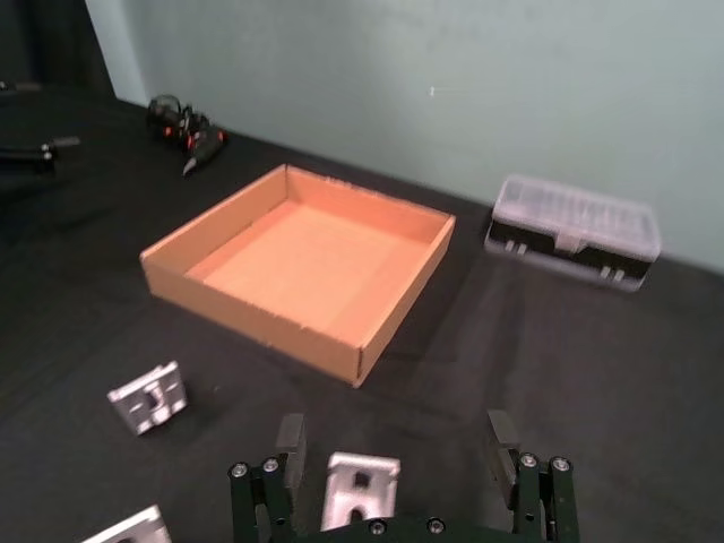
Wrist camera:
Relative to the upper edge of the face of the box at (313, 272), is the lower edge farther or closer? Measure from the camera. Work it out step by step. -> Normal (right, down, forward): (0.08, -0.79, -0.61)
Result: Closer
